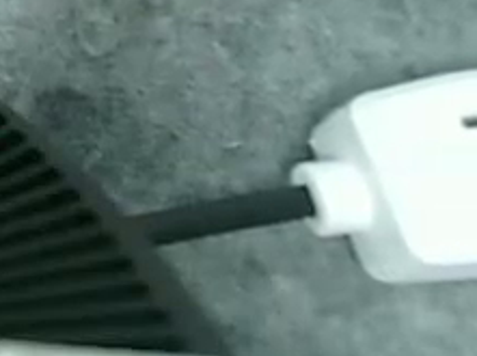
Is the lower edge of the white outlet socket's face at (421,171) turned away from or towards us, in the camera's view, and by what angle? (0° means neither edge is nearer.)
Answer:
Towards us by 14°.
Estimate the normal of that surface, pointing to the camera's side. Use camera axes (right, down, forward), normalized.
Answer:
(-0.21, -0.22, -0.95)
